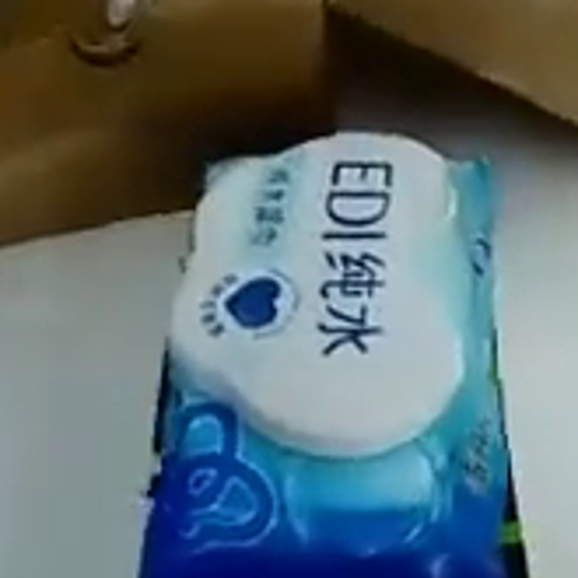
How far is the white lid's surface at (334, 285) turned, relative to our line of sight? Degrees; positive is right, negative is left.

-2

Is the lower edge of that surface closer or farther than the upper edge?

closer

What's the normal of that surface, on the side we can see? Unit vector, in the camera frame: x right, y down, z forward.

(-0.08, -0.69, -0.72)

